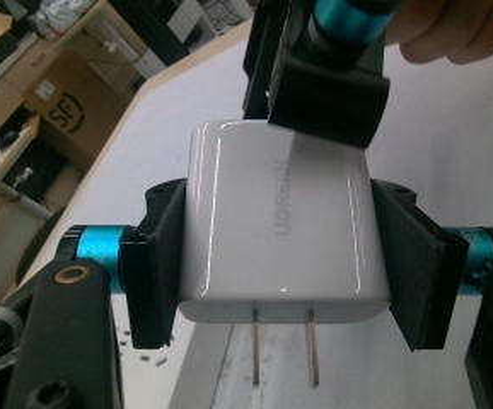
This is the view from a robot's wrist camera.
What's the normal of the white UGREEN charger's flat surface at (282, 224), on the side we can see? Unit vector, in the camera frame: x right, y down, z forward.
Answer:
(-0.02, -0.46, -0.89)
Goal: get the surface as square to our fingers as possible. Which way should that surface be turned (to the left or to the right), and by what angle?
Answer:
turn it right by 2°
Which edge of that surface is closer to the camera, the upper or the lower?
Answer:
lower
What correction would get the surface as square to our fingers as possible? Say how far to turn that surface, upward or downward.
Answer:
turn it down by 45°
